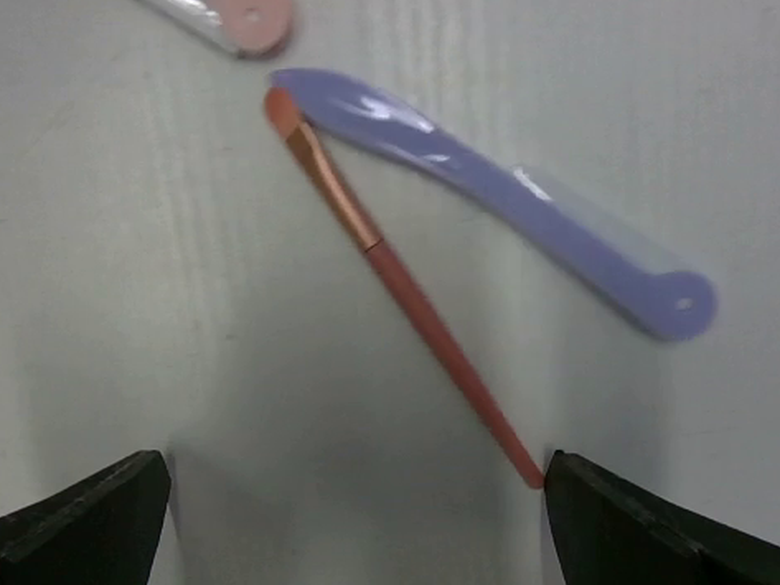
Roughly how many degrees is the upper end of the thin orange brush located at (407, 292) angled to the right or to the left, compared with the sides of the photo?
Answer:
35° to the left.
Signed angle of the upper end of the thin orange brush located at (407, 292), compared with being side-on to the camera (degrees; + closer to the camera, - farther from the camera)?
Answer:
4
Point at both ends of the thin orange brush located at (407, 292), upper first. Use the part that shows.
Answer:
(266, 91) and (541, 486)
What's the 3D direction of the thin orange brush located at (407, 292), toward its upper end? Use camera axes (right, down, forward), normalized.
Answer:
x=-0.58, y=-0.82, z=-0.05
